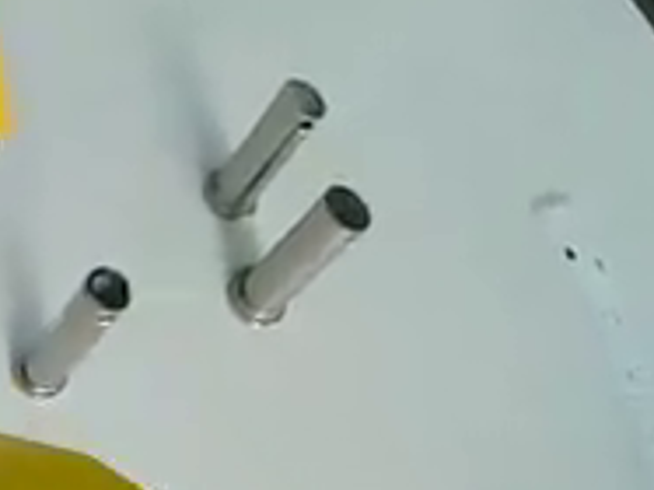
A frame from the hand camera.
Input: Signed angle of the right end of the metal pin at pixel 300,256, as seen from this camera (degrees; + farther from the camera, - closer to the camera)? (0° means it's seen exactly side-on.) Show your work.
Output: Ends: right 357,197; left 240,313
Axis, left to right (right, down, forward): (0.58, -0.54, -0.61)
Result: -40
